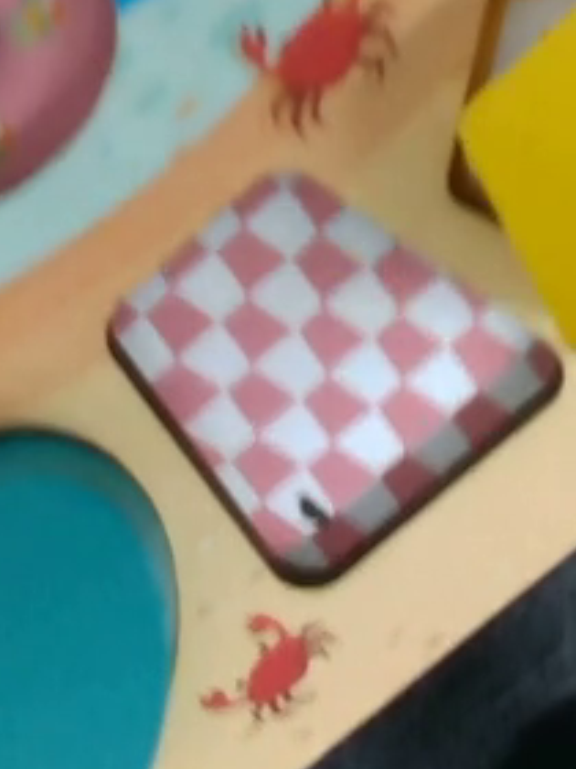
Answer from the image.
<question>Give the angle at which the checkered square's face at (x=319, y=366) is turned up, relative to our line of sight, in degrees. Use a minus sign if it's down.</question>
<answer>-20</answer>
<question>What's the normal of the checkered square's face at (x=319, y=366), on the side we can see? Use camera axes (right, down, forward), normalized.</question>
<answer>(0.04, 0.34, -0.94)</answer>
